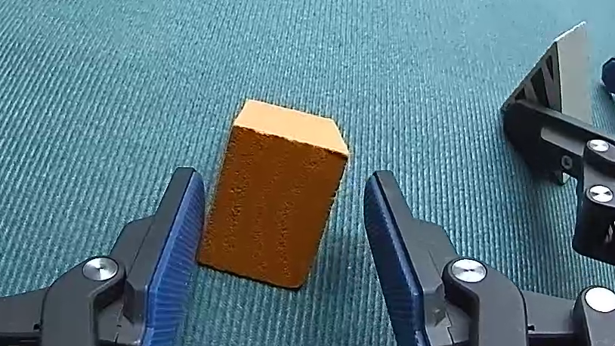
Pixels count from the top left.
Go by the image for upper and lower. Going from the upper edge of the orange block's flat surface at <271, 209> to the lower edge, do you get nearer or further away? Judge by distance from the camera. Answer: Further away.
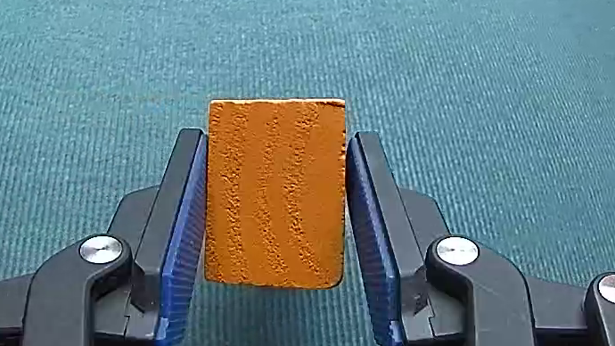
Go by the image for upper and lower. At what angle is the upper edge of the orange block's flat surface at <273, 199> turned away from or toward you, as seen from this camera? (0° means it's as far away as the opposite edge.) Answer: 6° toward.
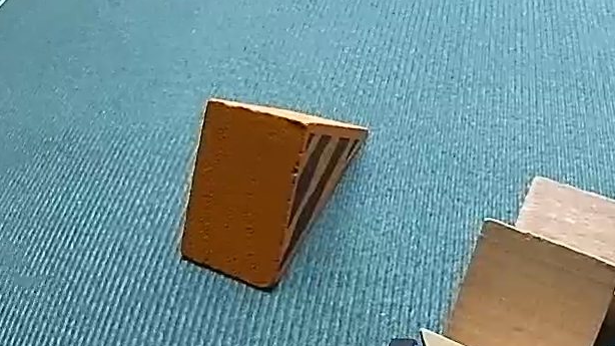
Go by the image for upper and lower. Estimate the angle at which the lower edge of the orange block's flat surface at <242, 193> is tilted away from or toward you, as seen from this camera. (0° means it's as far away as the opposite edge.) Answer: 3° away.
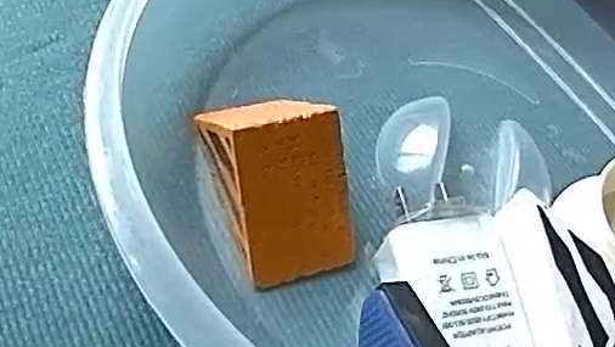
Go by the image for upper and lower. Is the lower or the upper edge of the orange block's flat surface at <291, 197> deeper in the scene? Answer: Lower.
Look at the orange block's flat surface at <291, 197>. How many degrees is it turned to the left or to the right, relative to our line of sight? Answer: 20° right.
